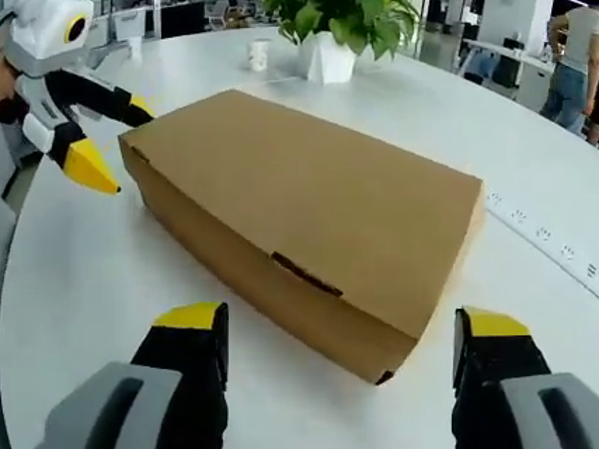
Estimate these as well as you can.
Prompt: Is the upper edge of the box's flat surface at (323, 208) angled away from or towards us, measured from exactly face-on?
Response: Away.

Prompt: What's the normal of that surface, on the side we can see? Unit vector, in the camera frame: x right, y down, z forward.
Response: x=0.01, y=-0.72, z=-0.70

